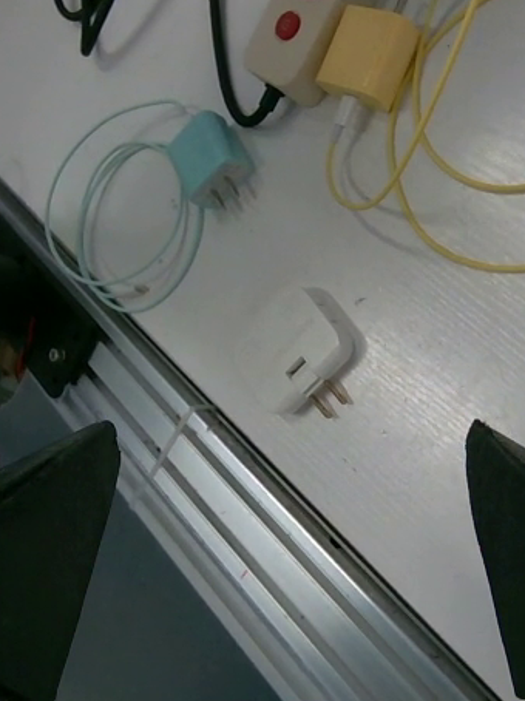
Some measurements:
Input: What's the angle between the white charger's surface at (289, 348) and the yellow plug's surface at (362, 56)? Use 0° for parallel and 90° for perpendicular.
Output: 2 degrees
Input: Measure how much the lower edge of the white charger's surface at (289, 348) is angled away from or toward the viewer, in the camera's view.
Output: 5 degrees toward
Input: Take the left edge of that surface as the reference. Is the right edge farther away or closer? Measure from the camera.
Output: Closer
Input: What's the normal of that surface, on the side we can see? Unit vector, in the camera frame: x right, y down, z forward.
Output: x=-0.60, y=-0.06, z=-0.80
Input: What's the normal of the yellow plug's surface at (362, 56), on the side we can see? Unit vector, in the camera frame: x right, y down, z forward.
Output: x=-0.63, y=-0.05, z=-0.78
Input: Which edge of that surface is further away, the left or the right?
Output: Left
